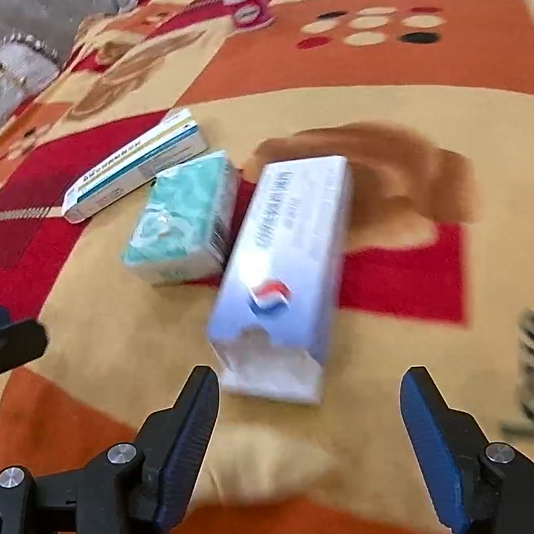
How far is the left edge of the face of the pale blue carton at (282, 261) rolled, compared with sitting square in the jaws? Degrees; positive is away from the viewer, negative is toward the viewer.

14

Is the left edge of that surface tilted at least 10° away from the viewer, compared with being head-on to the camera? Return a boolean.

True

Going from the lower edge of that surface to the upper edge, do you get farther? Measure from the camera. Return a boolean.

True

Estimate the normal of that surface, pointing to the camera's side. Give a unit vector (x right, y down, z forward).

x=-0.31, y=-0.56, z=-0.77

